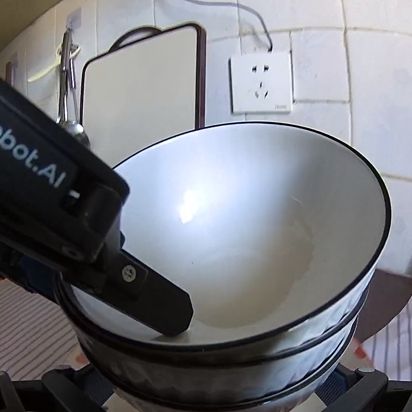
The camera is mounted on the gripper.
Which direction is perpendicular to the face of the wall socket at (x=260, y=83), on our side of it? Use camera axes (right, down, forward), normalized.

(-0.48, 0.24, -0.84)

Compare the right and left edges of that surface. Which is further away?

left

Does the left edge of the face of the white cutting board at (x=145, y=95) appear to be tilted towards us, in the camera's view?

no

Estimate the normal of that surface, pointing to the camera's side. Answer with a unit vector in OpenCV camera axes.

(-0.51, 0.09, -0.85)

